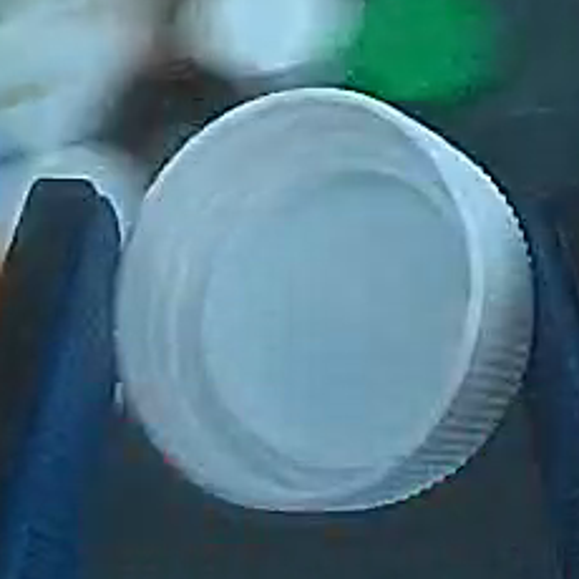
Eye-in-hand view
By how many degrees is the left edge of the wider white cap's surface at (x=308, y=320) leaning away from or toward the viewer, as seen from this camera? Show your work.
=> Normal (right, down, forward): x=-0.21, y=-0.15, z=-0.97
Result: 11° away
